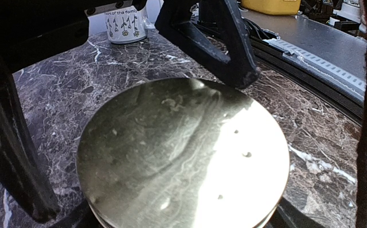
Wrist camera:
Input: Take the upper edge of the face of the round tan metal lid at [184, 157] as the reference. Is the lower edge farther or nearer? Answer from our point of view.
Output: Nearer
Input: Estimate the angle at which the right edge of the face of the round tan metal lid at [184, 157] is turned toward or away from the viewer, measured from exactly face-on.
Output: Away by 2 deg
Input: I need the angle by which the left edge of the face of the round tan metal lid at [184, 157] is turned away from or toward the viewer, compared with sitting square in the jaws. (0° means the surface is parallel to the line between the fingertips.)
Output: Toward by 2 deg
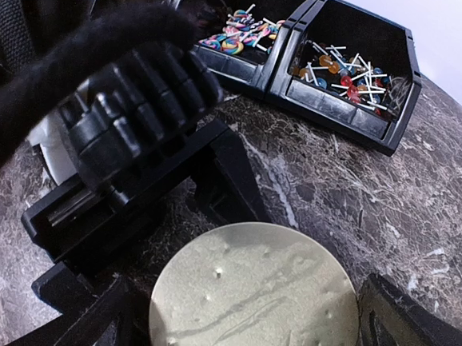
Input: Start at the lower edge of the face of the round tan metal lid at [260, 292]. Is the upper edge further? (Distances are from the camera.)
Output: Yes
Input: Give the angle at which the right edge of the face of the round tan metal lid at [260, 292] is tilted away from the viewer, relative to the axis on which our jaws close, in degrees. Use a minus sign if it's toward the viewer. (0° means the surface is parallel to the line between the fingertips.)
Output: 4
